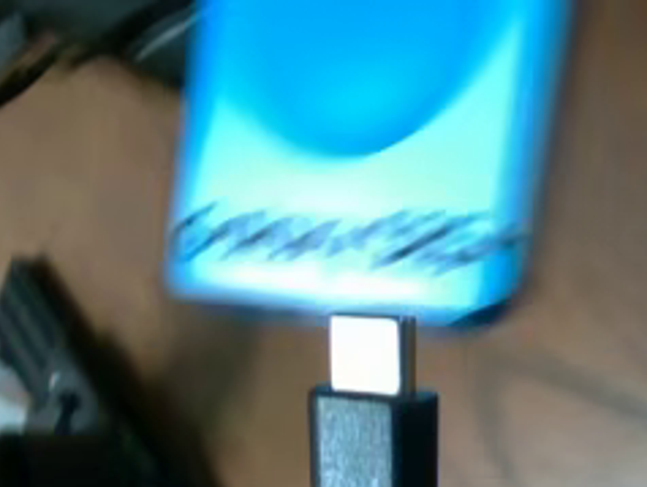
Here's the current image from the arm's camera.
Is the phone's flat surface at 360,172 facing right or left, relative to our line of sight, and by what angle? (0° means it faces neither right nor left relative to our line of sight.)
Left by 31 degrees.
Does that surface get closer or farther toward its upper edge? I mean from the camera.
Farther.
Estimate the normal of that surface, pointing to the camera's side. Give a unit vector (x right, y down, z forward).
(-0.53, -0.17, -0.83)
